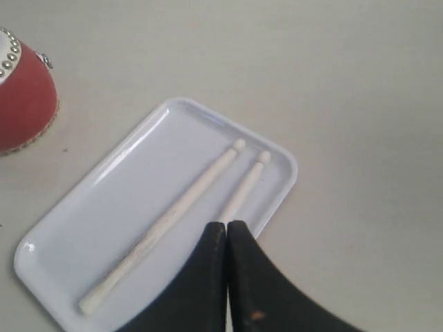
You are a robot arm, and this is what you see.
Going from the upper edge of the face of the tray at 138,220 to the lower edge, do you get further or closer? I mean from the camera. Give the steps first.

Normal (right, down, forward): [-0.12, -0.50, -0.86]
Result: Closer.

